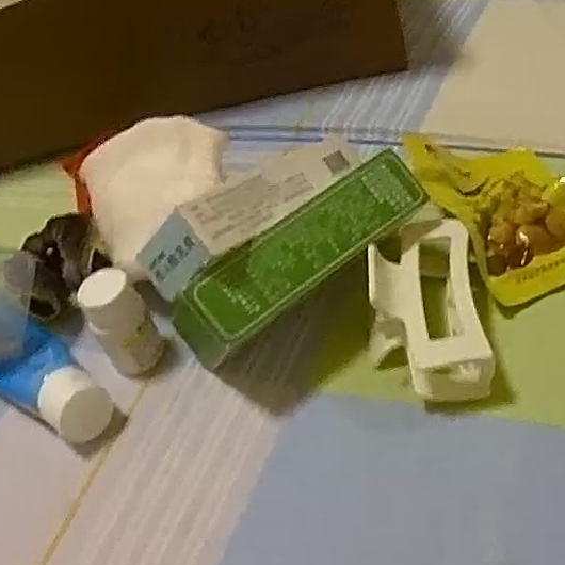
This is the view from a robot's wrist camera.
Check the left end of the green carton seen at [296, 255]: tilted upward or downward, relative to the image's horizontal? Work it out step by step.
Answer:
Ends: left [184, 342]; right [409, 170]
Result: down
